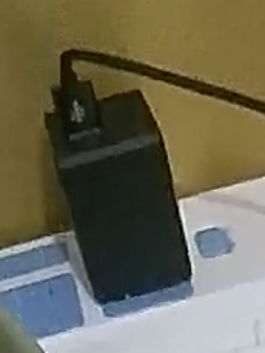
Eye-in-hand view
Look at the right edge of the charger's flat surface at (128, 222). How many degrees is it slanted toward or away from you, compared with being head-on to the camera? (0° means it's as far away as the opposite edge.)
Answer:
5 degrees away from me
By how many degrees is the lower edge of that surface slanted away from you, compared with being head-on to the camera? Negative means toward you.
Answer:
34
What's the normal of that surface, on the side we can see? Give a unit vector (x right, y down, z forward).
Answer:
(0.08, 0.52, -0.85)
